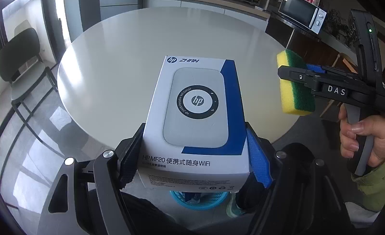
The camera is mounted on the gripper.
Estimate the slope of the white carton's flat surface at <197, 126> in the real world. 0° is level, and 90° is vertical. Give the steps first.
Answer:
Normal (right, down, forward): [0.02, -0.49, -0.87]
Up: [0.11, -0.58, -0.80]
Result: 8°
